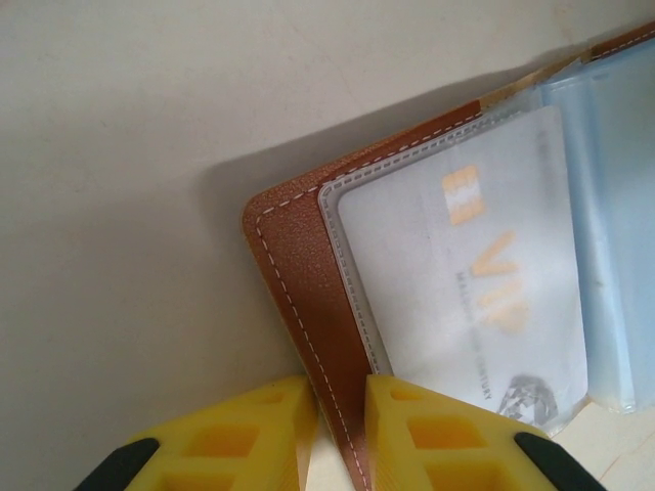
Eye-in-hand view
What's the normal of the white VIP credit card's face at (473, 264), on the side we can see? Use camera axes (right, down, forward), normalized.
[0.34, 0.18, -0.92]

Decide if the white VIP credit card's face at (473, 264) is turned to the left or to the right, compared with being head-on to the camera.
Right.

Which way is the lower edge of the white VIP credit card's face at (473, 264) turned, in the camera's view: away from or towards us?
Away.

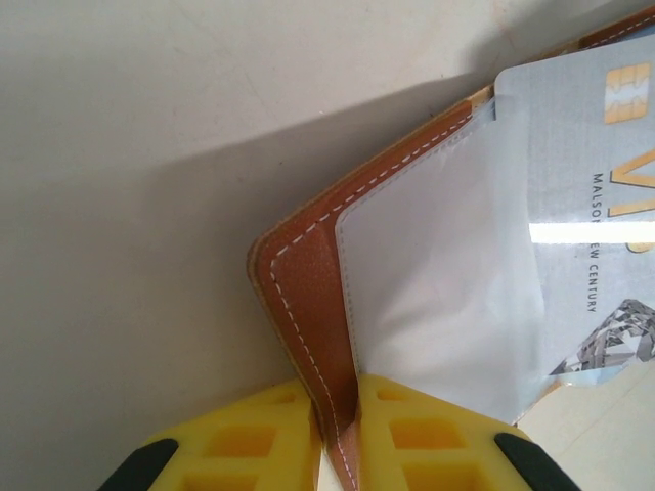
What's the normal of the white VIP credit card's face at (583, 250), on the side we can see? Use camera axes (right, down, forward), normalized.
[0.08, 0.39, -0.92]

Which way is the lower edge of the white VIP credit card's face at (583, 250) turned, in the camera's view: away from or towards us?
Away.

